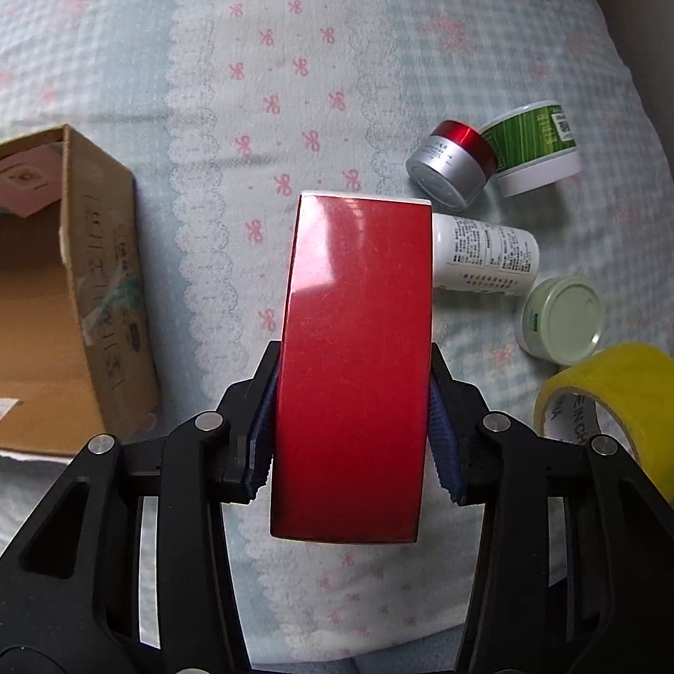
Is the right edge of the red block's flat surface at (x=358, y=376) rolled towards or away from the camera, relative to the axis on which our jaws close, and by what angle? away by 3 deg
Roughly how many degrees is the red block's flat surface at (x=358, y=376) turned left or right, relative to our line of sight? right by 5 deg
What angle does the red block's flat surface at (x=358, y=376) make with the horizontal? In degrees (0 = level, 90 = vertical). 18 deg
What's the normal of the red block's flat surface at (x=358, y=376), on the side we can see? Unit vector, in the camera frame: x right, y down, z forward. x=0.03, y=-0.10, z=-0.99
